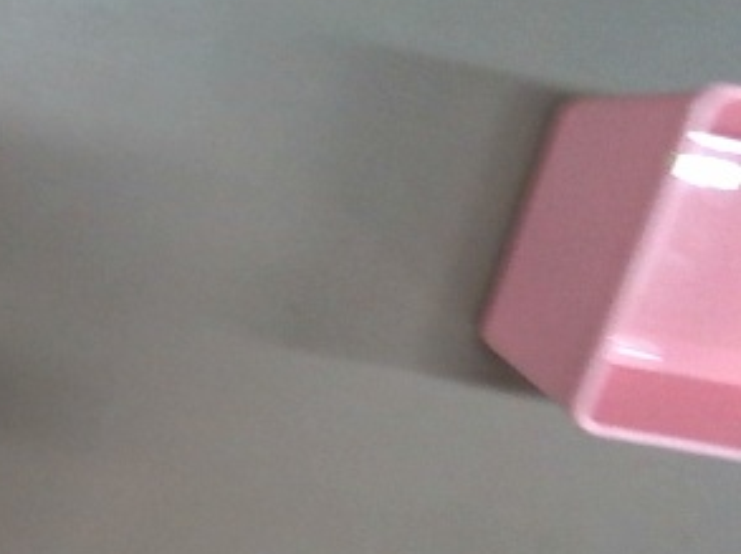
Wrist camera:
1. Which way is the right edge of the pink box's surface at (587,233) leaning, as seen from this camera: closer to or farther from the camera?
Closer to the camera
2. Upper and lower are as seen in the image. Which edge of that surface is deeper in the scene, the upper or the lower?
The upper edge
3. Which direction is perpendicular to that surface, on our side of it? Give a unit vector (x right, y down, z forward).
x=-0.90, y=-0.20, z=-0.39
